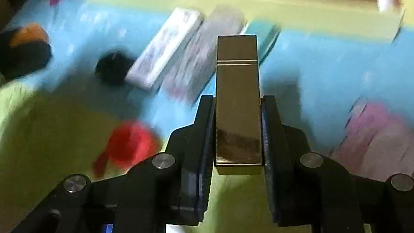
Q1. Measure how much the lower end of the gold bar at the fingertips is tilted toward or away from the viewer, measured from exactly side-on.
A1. toward the viewer by 24 degrees

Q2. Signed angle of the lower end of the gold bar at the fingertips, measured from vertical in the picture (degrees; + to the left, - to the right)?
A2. -1

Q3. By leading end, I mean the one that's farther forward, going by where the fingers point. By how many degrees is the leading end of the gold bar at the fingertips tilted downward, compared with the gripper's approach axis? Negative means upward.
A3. -38

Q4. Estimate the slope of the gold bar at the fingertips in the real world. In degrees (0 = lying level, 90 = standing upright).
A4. 8 degrees

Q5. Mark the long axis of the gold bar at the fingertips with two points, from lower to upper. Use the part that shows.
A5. [239, 174] and [237, 35]

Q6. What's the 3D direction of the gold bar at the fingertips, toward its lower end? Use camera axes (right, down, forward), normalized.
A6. (-0.04, 0.94, -0.34)

